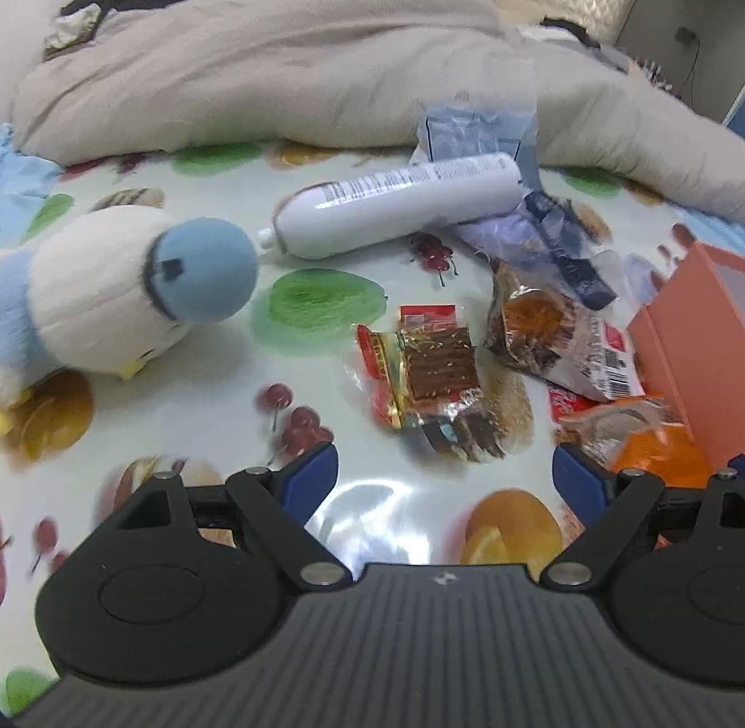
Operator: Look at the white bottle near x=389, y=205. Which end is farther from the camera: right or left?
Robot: Right.
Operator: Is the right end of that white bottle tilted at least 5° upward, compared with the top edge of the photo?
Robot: Yes.
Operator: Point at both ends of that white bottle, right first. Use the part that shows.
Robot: x=521, y=178 and x=260, y=243
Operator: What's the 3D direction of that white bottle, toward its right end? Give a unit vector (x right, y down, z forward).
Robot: [0.94, -0.33, 0.12]
